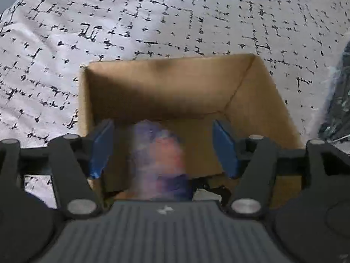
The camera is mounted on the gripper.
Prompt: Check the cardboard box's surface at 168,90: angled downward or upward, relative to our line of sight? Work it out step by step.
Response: Normal (right, down, forward): [0.22, 0.84, -0.50]
Result: Down.

